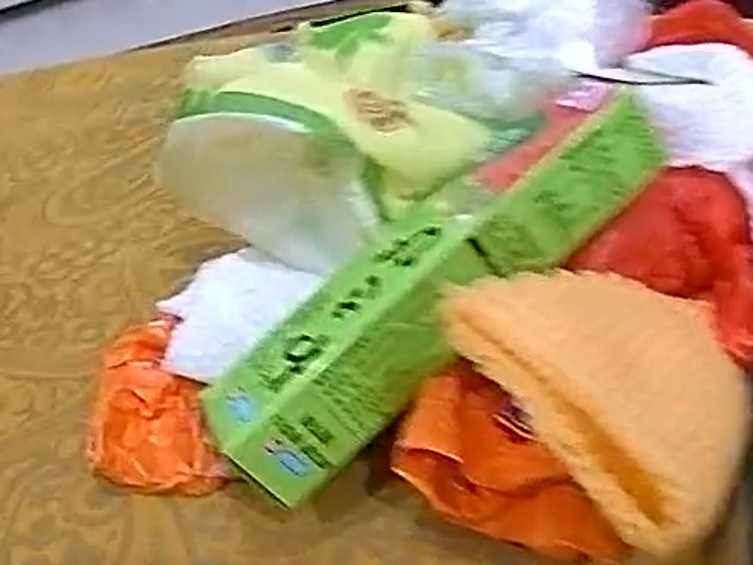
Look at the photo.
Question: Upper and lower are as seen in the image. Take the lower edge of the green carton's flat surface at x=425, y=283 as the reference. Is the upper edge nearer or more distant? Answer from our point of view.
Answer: Nearer

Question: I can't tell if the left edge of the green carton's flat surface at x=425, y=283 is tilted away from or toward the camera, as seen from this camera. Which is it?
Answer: Toward the camera

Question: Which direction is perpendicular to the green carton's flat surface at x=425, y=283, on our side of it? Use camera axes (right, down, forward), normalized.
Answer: [0.35, 0.31, -0.88]

